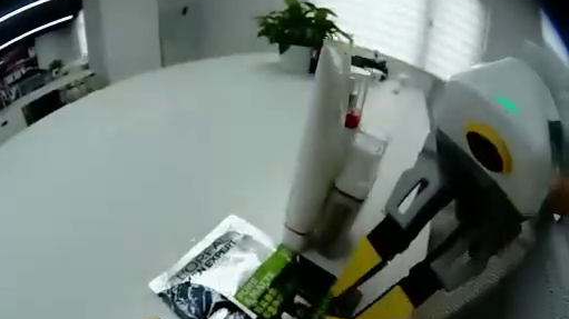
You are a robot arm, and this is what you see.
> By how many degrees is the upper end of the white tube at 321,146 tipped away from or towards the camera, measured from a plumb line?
1 degree towards
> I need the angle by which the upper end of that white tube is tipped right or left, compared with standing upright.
1 degree right
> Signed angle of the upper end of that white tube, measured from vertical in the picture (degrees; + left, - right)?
-13
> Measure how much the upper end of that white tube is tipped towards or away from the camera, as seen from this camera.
34 degrees towards
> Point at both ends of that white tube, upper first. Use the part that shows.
341,42 and 292,249
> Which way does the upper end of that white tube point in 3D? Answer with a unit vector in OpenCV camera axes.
[0.13, -0.83, -0.54]
